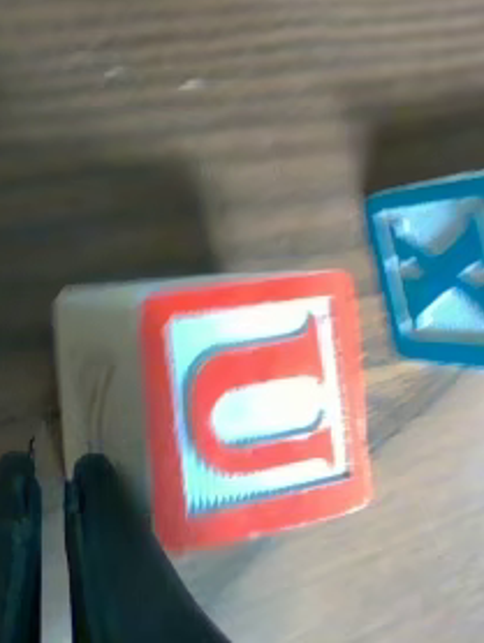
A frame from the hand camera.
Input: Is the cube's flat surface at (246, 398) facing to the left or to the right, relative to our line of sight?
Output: Right
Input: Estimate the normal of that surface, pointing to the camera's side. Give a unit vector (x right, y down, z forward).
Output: x=0.47, y=0.07, z=-0.88
